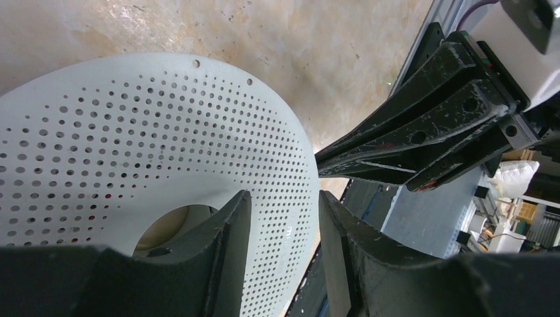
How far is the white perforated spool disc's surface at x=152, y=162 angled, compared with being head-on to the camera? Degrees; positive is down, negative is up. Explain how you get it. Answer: Normal (right, down, forward): x=0.60, y=0.24, z=-0.76
Result: 15
